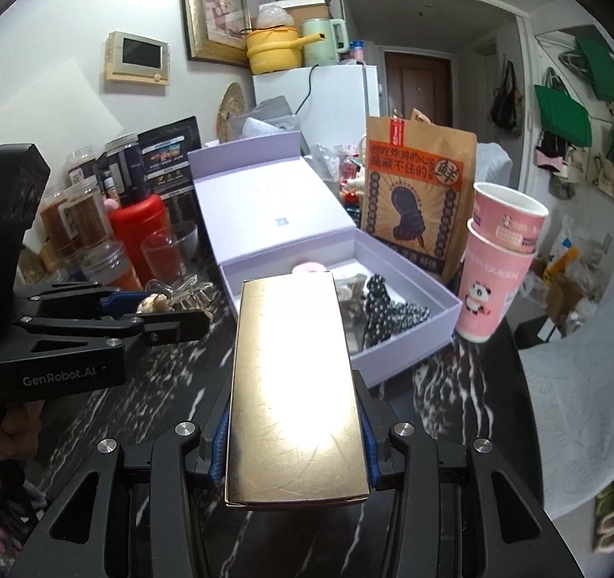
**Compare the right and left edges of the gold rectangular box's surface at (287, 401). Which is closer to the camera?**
the right edge

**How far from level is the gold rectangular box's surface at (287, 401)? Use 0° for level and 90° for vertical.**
9 degrees

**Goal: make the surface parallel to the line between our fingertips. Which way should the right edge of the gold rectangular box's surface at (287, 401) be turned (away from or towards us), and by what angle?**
turn it 7 degrees away from us

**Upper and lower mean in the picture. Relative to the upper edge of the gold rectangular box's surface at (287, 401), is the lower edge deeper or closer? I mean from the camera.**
closer

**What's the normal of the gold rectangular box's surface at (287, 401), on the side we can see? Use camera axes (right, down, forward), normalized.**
x=-0.09, y=-0.70, z=-0.70

